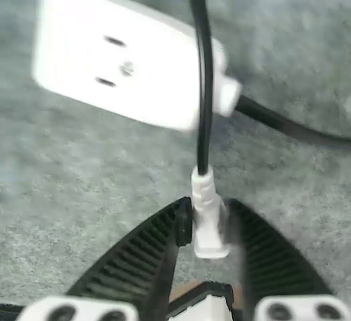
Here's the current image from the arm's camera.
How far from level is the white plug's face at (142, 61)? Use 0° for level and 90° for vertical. 8 degrees
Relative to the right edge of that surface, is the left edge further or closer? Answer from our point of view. further
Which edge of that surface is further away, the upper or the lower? lower
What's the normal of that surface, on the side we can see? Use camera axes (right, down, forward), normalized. x=-0.22, y=0.43, z=-0.88
